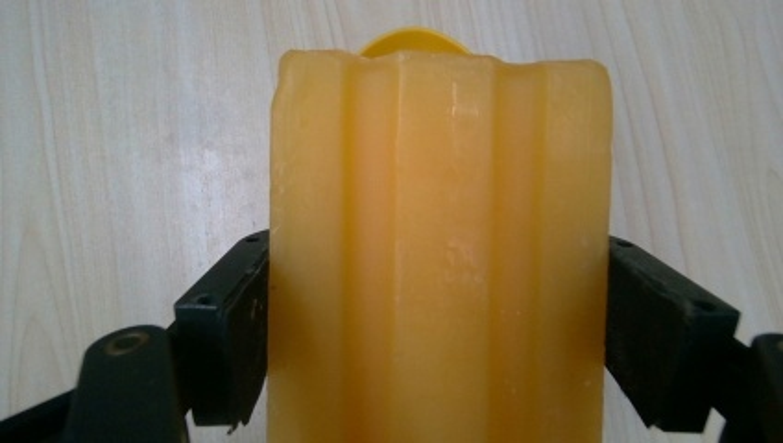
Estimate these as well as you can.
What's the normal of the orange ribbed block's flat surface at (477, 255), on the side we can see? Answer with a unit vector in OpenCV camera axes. [0.07, -0.01, -1.00]
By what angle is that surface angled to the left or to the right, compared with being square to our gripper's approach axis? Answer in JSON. {"direction": "right", "degrees": 4}
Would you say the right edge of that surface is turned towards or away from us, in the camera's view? away
